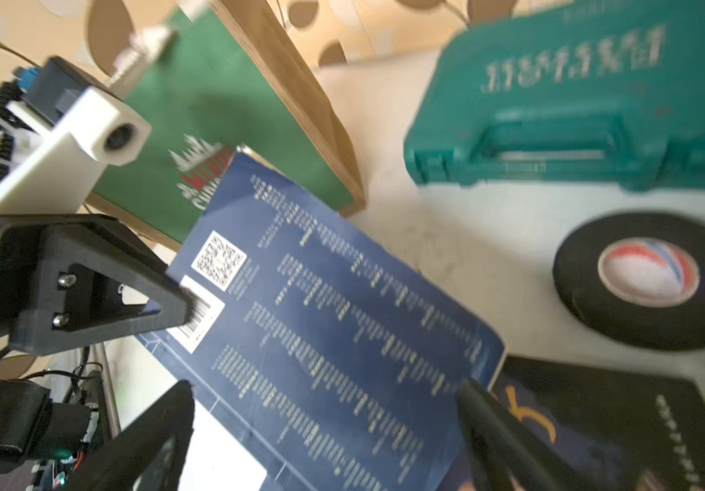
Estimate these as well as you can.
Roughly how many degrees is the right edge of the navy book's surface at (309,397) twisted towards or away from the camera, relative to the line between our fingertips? Towards by 8°.
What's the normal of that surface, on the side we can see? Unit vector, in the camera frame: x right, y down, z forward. [-0.02, -0.19, -0.98]
